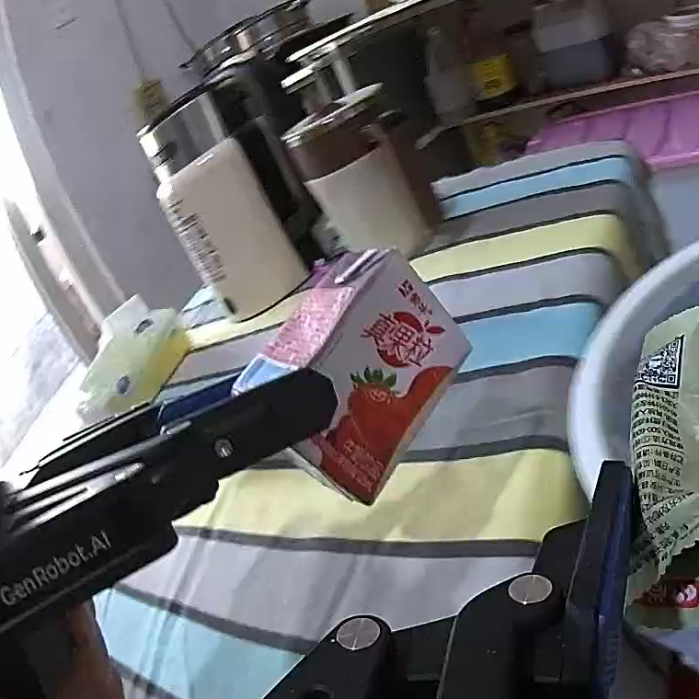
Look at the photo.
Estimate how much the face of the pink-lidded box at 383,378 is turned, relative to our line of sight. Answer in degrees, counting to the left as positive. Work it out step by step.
Normal (right, down, forward): x=0.40, y=-0.02, z=-0.91
Result: -27
